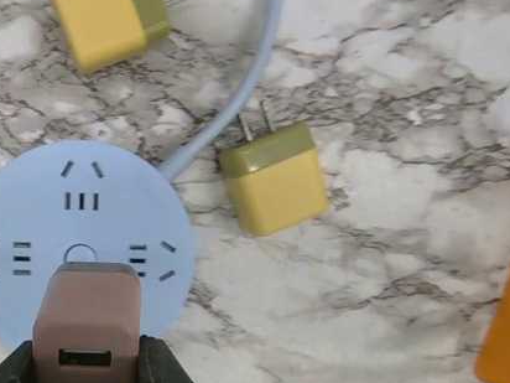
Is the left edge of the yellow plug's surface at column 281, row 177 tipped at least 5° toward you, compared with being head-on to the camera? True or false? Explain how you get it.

Normal (right, down, forward): [0.33, 0.05, -0.94]
Result: True.

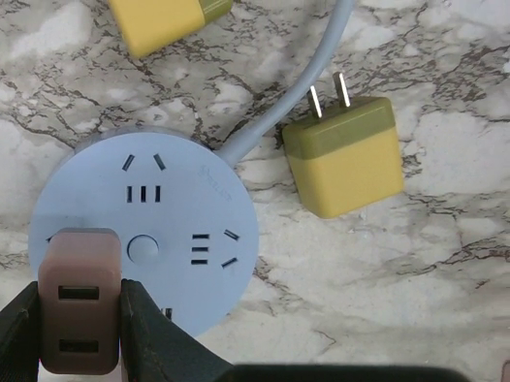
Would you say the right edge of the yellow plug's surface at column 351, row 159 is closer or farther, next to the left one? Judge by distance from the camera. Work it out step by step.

Normal (right, down, forward): [0.30, 0.25, -0.92]
Result: Farther.

